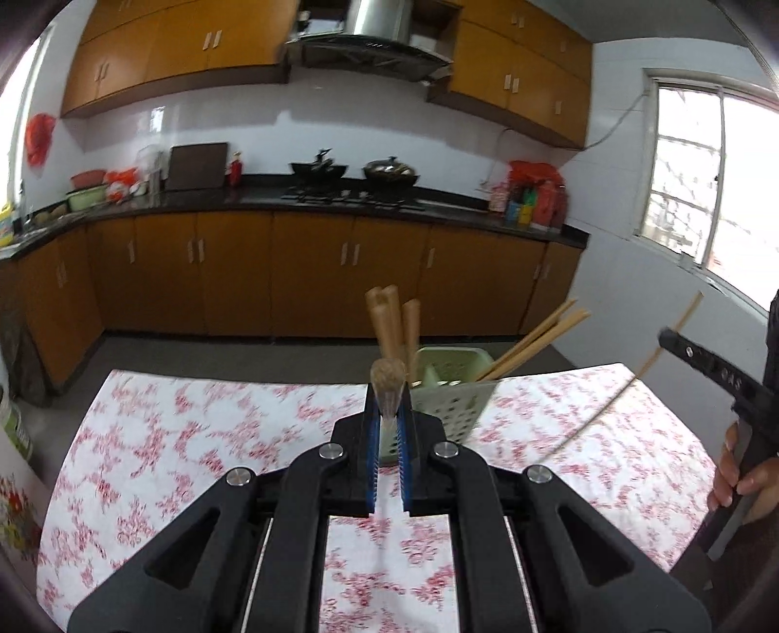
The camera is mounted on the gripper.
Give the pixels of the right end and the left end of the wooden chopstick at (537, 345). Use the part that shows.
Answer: (587, 308) and (485, 381)
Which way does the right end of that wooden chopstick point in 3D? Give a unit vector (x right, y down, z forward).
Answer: x=0.53, y=-0.58, z=-0.62
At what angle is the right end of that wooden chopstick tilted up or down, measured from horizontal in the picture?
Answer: Up by 36°
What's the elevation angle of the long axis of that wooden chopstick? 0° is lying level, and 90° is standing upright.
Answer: 62°
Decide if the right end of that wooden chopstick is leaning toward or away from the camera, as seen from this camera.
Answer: Toward
